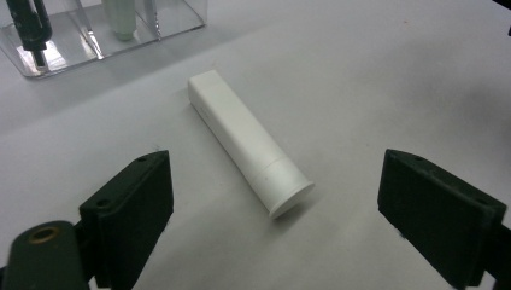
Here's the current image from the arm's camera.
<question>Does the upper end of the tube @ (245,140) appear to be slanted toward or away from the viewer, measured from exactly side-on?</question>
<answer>Away from the viewer</answer>
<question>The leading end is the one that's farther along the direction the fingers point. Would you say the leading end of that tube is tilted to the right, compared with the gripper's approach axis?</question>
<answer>No</answer>
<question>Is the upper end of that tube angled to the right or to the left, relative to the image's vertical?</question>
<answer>To the left</answer>
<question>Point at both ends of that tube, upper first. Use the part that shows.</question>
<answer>(198,72) and (292,207)</answer>
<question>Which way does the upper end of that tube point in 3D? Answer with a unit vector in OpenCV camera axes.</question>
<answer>x=-0.53, y=-0.74, z=0.41</answer>
